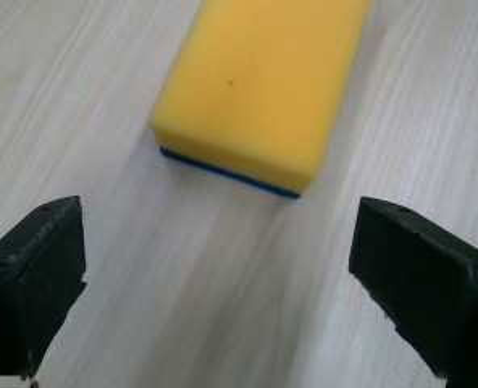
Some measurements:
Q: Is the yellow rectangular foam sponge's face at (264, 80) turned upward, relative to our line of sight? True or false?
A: True.
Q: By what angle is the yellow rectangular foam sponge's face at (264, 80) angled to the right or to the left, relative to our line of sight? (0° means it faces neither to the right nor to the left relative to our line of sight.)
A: Right by 7°.
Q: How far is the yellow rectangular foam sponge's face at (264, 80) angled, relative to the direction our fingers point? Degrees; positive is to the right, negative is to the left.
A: -6
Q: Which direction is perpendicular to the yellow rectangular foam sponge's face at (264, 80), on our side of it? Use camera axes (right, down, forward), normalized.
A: (0.05, -0.27, -0.96)
